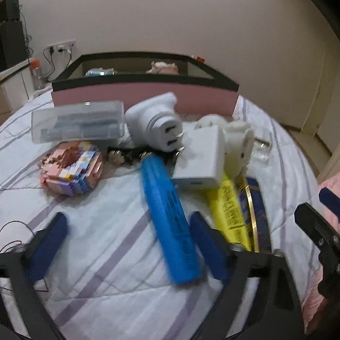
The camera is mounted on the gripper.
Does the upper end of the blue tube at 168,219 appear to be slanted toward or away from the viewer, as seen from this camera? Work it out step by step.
Ends: upper 146,156; lower 187,282
Axis, lower to upper (right, down, forward): x=-0.34, y=-0.75, z=0.57
Result: away
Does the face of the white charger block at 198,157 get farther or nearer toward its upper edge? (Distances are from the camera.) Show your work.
Normal (right, down, forward): x=-0.47, y=-0.49, z=-0.73
Result: farther
